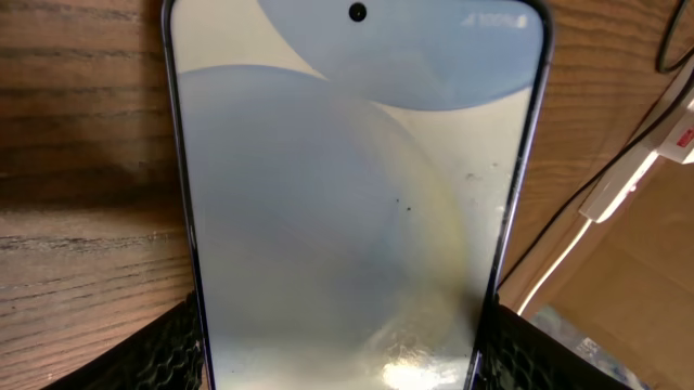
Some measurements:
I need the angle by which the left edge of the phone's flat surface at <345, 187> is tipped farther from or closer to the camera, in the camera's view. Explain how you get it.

Normal (right, down, forward): x=0.03, y=0.38, z=-0.92
Result: 2° closer

